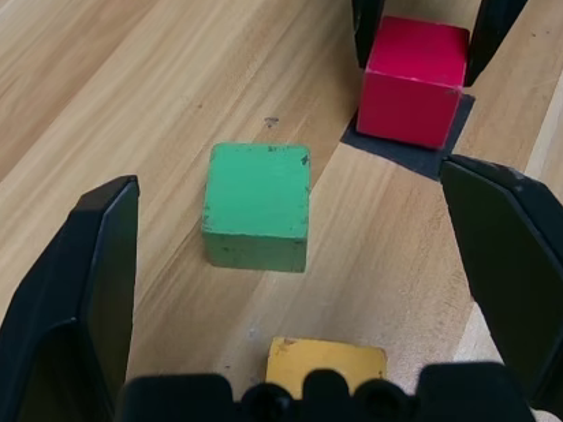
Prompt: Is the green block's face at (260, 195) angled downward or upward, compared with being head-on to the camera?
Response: up

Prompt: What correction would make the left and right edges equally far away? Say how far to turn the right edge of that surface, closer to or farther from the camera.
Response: turn it 4° farther from the camera

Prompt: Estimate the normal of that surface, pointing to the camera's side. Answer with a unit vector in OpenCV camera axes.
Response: x=-0.03, y=-0.44, z=-0.90

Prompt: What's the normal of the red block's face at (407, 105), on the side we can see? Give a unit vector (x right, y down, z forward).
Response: x=-0.28, y=0.80, z=-0.53

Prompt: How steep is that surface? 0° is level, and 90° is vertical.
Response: 81°

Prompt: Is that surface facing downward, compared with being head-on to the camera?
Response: yes

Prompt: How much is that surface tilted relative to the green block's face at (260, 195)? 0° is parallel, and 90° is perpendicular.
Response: 82°

